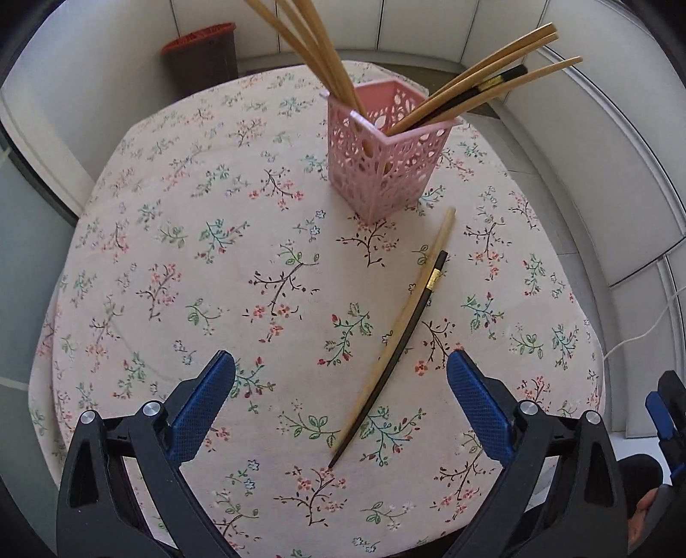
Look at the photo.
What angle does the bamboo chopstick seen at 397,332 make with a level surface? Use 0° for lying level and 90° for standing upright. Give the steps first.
Ends: upper 452,206; lower 331,452
Axis, lower to upper (right, down, forward): [0.48, -0.81, 0.32]
Up: [0.04, -0.38, -0.93]
Result: 2°
